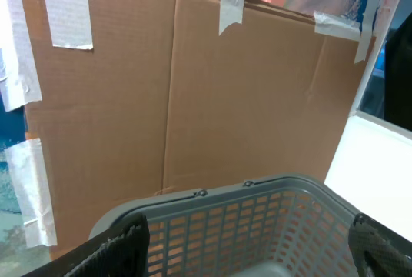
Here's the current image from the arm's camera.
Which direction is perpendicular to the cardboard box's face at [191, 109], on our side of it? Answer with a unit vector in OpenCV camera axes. [0.41, 0.43, -0.80]
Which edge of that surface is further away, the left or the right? the right edge
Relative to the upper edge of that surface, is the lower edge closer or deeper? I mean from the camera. deeper
